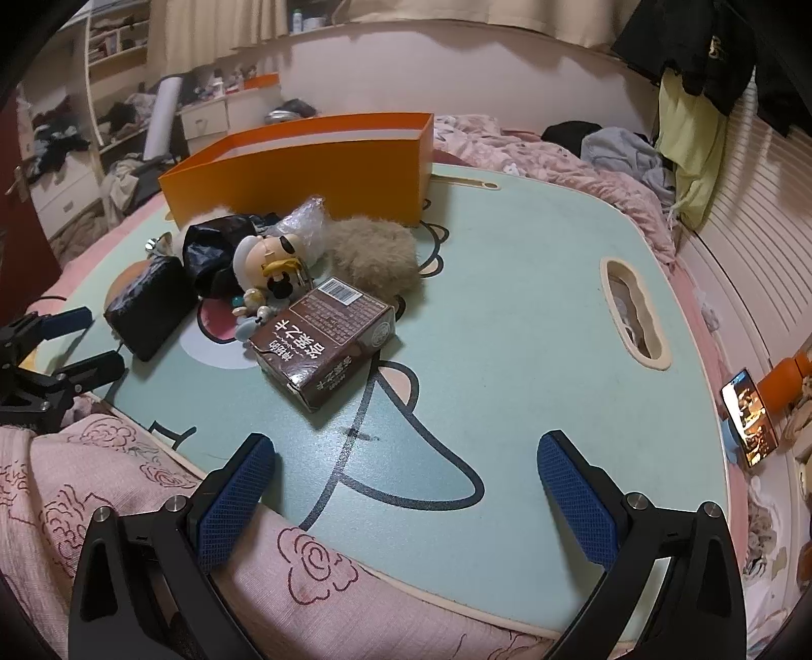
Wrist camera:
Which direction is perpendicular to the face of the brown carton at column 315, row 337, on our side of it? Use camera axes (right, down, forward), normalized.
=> x=0.02, y=-0.66, z=-0.75
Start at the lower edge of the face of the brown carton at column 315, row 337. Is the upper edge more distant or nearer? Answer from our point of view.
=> More distant.
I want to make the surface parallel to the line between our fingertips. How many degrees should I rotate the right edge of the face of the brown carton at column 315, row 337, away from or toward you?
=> Turn it toward me by 1°.
